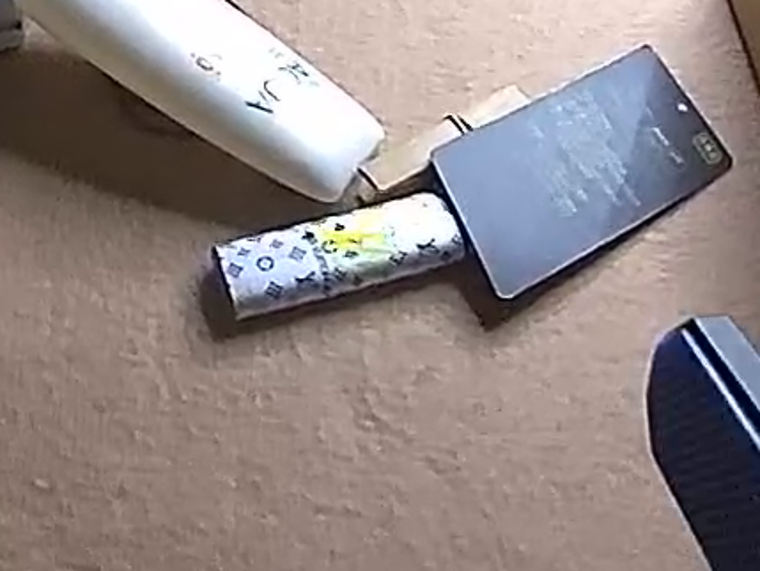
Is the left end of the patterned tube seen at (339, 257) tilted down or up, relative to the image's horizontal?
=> down
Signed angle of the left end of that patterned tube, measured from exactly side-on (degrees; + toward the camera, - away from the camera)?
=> 11
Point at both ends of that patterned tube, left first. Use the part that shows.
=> (219, 288) and (459, 224)
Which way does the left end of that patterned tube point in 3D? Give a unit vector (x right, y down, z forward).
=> (-0.94, 0.26, -0.22)
